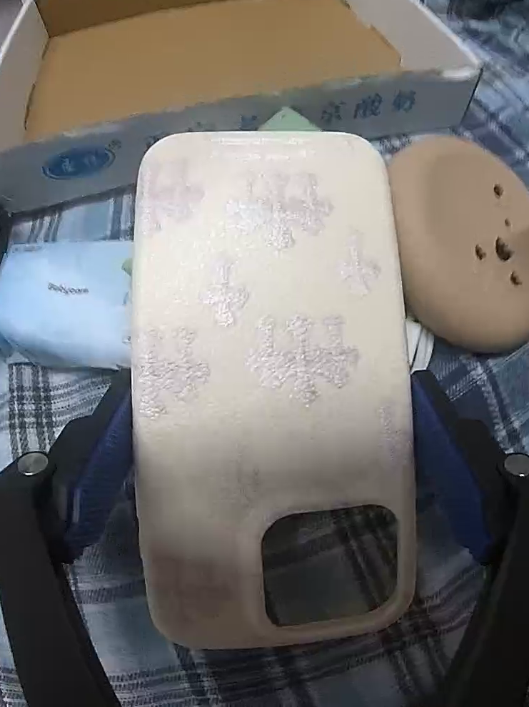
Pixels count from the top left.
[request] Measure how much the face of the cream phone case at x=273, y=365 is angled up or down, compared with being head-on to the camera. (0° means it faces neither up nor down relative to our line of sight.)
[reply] 5 degrees up
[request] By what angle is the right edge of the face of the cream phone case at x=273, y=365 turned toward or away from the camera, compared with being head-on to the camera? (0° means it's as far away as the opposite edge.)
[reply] 5 degrees away
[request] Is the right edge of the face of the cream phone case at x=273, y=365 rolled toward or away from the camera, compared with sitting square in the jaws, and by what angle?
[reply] 4 degrees away
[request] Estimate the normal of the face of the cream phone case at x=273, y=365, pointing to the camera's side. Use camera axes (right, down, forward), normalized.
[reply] (0.06, -0.11, -0.99)
